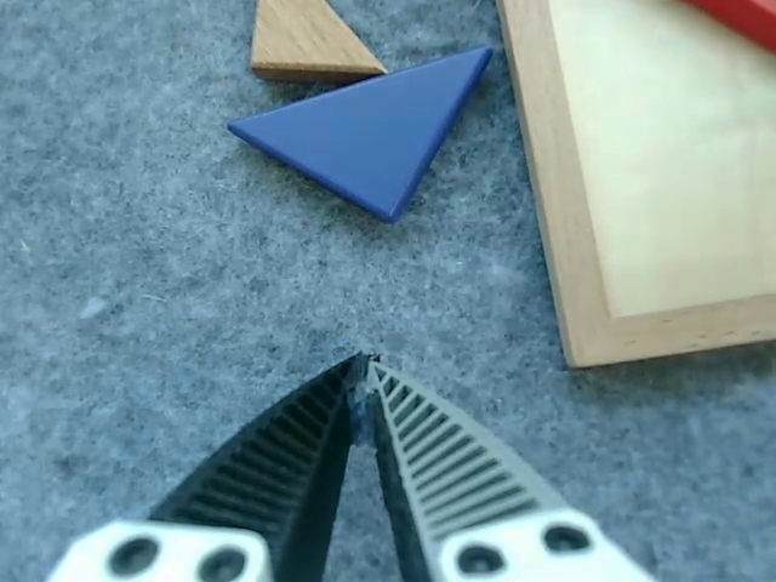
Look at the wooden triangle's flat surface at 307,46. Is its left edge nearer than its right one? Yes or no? No
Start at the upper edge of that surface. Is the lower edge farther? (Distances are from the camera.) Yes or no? No
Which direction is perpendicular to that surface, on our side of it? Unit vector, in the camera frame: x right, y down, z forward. x=-0.08, y=-0.07, z=-0.99
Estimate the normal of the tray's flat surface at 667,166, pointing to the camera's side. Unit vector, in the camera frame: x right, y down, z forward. x=-0.10, y=-0.06, z=-0.99
